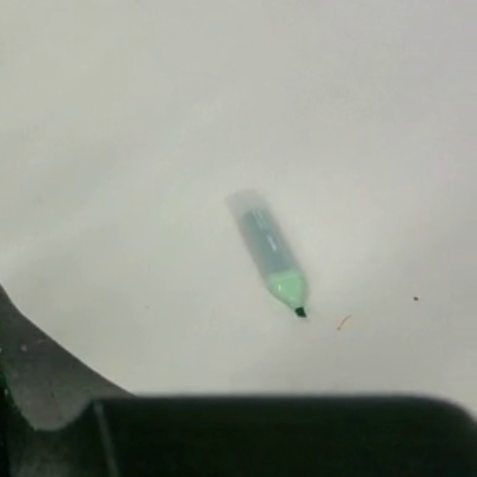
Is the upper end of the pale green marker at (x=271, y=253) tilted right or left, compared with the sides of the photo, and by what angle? left by 27 degrees
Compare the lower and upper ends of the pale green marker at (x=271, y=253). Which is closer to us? the lower end
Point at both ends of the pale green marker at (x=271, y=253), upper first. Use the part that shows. (x=240, y=192) and (x=303, y=317)
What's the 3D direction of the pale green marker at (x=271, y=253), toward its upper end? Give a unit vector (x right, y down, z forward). x=-0.32, y=-0.75, z=0.59
